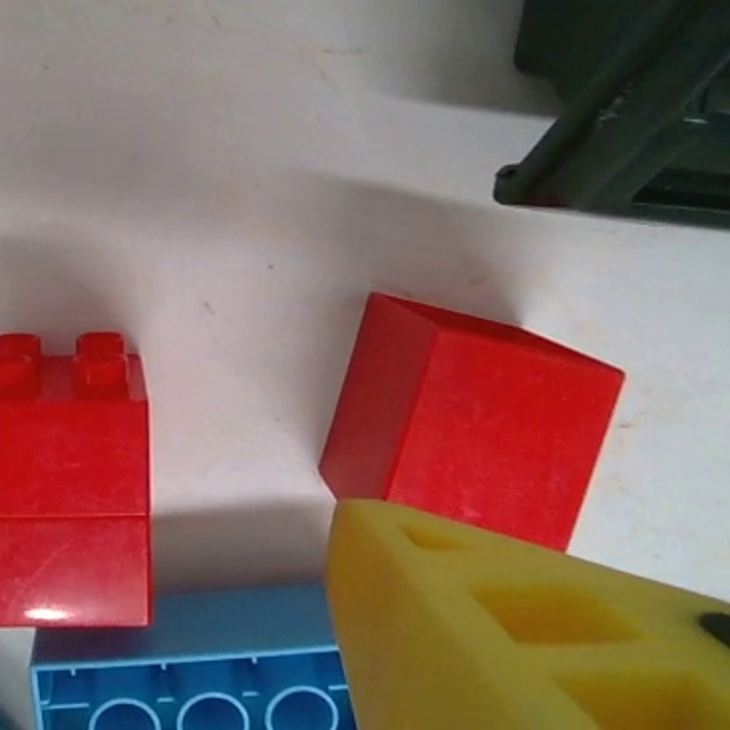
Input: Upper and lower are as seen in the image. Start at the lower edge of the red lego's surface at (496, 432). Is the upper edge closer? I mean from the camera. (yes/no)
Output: Yes
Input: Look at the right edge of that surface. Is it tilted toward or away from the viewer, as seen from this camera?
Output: Away
